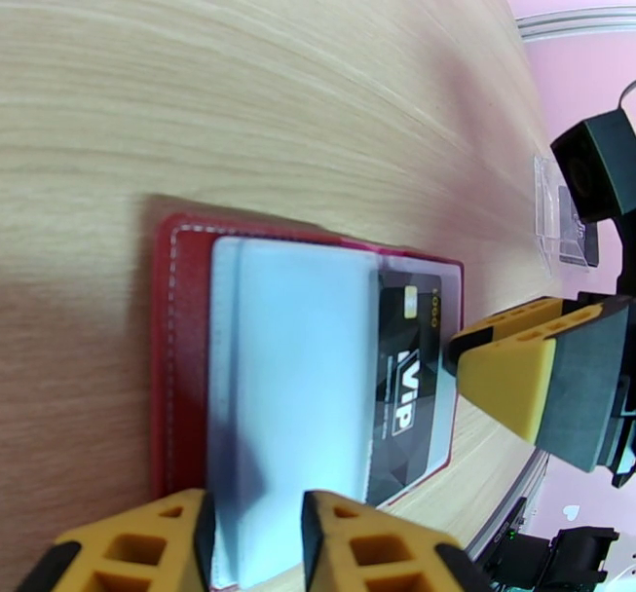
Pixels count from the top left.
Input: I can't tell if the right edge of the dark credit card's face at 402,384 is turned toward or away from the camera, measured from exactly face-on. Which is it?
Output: away
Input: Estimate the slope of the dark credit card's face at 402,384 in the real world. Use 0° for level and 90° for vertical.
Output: 0°
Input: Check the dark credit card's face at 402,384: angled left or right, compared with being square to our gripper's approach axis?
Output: right
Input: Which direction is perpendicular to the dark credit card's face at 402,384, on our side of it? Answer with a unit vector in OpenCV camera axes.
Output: [0.74, 0.02, -0.67]
